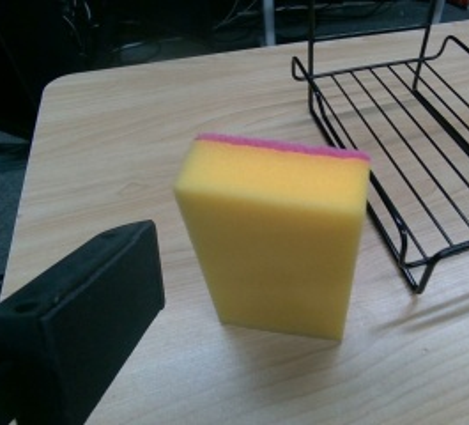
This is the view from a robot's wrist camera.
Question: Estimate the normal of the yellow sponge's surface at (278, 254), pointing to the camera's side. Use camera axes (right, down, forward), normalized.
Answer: [-0.27, 0.74, -0.61]

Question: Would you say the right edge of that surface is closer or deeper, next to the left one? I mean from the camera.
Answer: Closer.

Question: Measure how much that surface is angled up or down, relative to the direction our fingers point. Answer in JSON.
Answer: {"direction": "down", "degrees": 31}

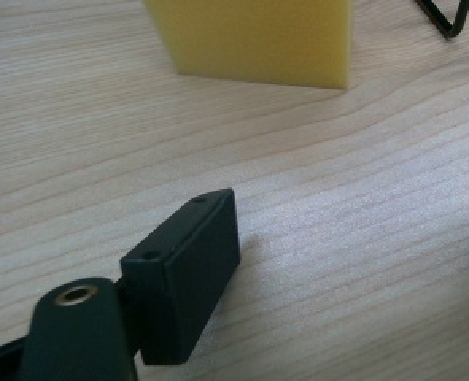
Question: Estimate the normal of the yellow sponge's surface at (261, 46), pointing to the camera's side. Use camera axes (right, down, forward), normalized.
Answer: [-0.25, 0.86, -0.43]

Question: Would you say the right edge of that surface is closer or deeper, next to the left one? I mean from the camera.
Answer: Closer.

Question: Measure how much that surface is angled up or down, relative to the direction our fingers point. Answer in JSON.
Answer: {"direction": "down", "degrees": 43}

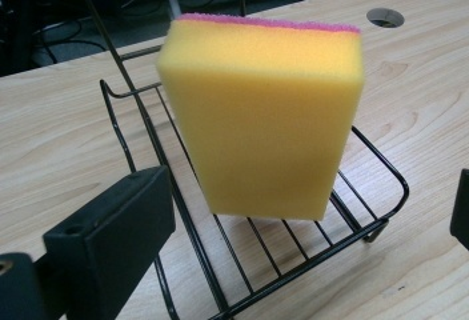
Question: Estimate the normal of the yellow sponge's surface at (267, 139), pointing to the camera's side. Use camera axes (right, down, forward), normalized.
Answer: [-0.15, 0.79, -0.59]

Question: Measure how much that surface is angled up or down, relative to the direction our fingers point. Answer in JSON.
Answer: {"direction": "down", "degrees": 35}

